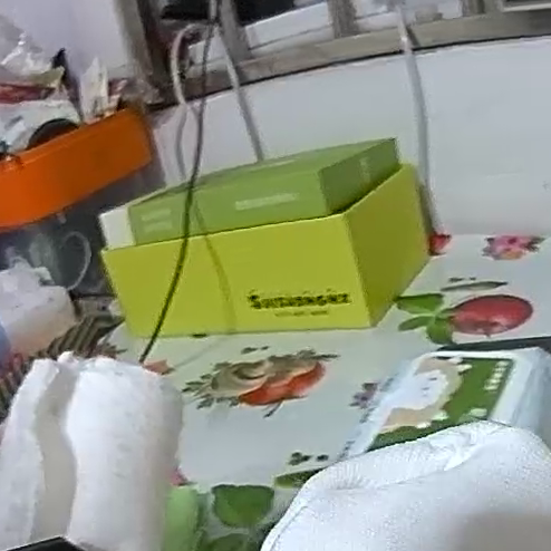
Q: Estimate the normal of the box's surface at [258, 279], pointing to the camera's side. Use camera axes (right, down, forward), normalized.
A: (-0.47, 0.43, -0.77)
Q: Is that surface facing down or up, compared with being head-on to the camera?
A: Down.
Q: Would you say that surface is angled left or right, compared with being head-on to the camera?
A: Left.
